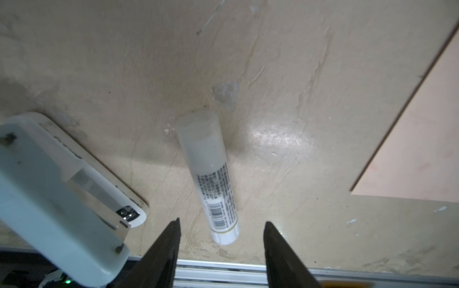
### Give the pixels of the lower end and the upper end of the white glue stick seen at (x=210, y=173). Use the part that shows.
(x=229, y=243) and (x=192, y=112)

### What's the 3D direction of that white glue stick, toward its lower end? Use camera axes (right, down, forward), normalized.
x=0.18, y=0.86, z=0.47

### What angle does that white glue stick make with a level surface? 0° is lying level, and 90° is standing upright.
2 degrees

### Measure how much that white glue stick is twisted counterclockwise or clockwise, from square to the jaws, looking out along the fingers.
counterclockwise by 12 degrees

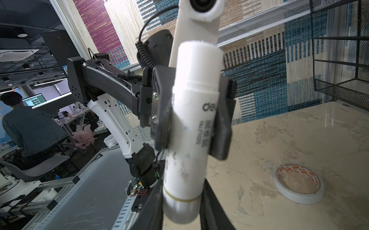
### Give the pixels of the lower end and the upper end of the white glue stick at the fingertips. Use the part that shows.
(x=179, y=223) and (x=202, y=41)

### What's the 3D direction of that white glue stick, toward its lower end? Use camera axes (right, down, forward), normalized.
x=-0.12, y=0.97, z=0.21

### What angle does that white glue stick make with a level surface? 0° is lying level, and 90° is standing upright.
62 degrees

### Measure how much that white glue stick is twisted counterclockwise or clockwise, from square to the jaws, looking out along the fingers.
clockwise by 7 degrees

